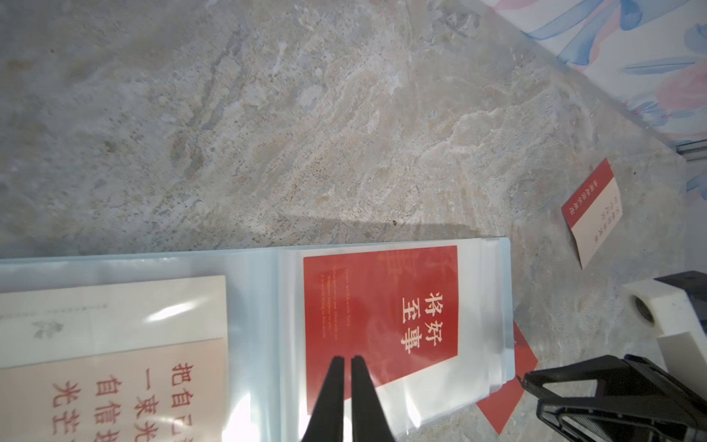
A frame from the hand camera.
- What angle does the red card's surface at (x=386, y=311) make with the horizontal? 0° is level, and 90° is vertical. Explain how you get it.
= Normal (right, down, forward): (0.46, -0.01, -0.89)
Up: (0.42, -0.04, -0.91)
Result: 3 degrees.
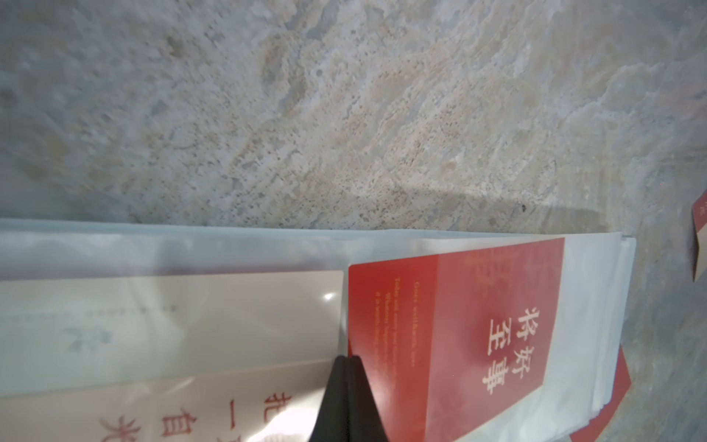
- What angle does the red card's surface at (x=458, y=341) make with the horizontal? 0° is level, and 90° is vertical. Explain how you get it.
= Normal (right, down, forward): (0.43, 0.10, -0.90)
Up: (0.38, 0.11, -0.92)
Result: 3 degrees.
